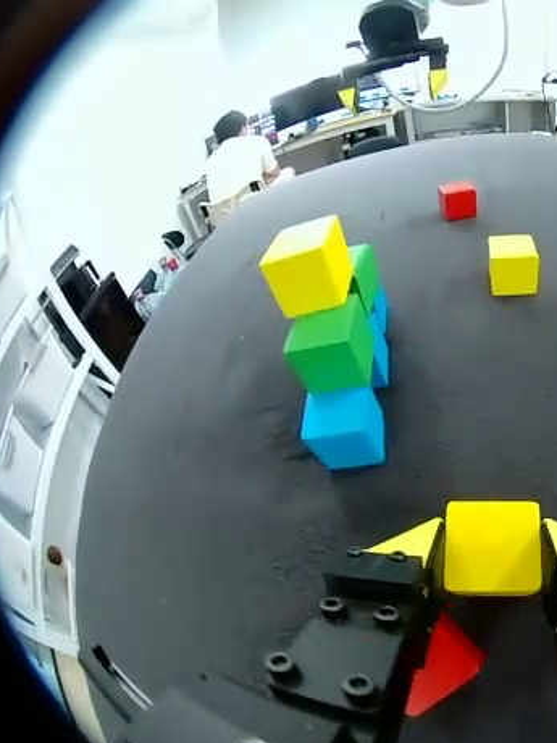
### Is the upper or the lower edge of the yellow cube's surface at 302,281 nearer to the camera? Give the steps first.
Normal (right, down, forward): x=-0.20, y=0.74, z=-0.64
Result: upper

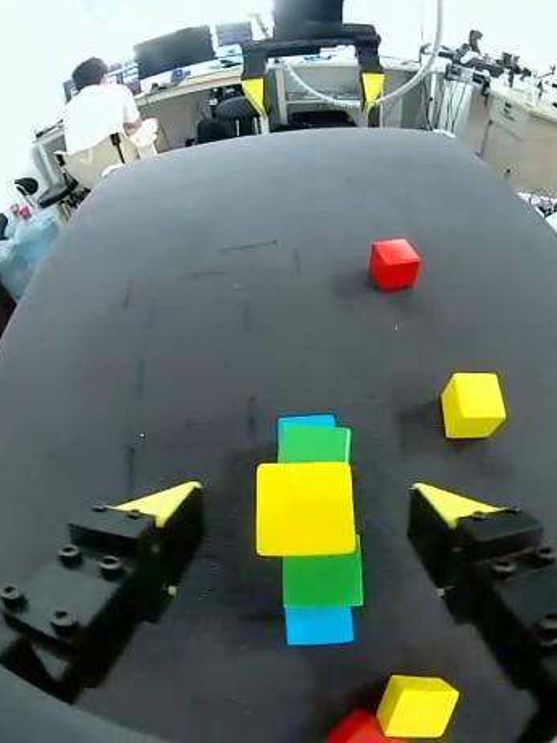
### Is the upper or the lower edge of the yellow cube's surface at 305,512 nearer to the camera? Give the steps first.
Normal (right, down, forward): x=-0.11, y=-0.54, z=-0.84
Result: lower

